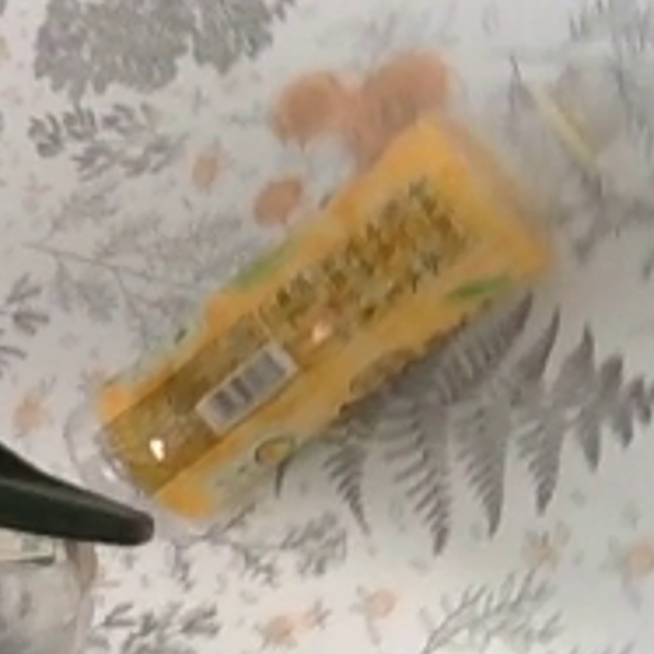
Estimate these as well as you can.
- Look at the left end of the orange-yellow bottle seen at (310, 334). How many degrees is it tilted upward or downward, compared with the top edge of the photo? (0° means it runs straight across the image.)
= Downward by 40°.
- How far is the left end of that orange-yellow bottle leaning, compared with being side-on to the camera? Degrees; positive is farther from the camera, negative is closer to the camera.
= 17
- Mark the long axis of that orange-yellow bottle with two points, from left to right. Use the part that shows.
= (130, 483) and (505, 172)
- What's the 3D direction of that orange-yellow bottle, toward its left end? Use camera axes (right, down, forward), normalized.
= x=-0.74, y=0.61, z=0.27
